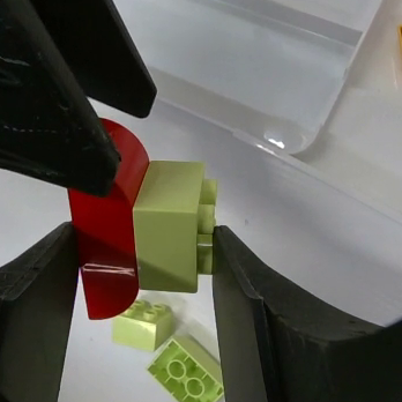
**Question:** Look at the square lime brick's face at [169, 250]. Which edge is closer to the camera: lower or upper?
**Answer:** upper

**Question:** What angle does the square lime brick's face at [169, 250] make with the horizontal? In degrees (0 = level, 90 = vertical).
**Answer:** 27 degrees

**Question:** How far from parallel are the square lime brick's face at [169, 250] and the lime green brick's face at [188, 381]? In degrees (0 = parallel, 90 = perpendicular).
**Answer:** 31 degrees

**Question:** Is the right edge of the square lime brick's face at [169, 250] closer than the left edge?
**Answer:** yes

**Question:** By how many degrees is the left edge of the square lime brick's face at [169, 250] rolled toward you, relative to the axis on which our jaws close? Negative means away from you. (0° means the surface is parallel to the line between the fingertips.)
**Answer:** -8

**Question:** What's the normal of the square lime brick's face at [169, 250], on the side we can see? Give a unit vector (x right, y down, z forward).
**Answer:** [-0.07, 0.48, -0.88]

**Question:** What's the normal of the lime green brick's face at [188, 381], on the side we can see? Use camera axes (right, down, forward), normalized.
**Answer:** [-0.27, -0.01, -0.96]

